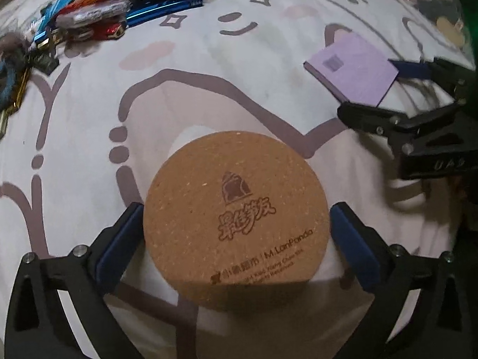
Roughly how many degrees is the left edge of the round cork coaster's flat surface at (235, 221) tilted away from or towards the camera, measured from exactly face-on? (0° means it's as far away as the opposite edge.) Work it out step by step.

Normal (right, down, forward): [0.10, -0.26, -0.96]
Result: towards by 5 deg

